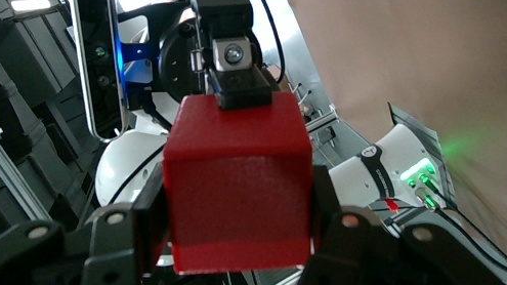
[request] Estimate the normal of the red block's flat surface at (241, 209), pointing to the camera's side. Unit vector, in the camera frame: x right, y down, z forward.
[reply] x=-0.01, y=0.45, z=-0.89
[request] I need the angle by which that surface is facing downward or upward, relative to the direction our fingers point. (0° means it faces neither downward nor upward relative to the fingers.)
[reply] 6° downward
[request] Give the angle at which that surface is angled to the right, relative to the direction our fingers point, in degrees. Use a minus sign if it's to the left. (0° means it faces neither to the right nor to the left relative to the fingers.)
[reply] 2
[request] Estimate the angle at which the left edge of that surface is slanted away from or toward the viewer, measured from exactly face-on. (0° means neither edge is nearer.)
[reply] 2° away from the viewer
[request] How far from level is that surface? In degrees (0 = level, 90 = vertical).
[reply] 78°
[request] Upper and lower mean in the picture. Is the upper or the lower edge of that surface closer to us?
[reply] The upper edge
